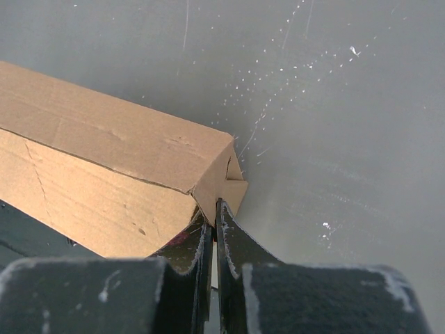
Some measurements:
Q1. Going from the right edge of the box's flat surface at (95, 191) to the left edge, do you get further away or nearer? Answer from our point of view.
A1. further away

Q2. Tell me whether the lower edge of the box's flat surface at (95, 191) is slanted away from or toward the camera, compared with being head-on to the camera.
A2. away from the camera

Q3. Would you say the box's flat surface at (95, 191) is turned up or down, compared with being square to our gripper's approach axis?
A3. up

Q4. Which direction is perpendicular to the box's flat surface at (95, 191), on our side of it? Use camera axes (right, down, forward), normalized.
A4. (-0.32, 0.20, -0.92)

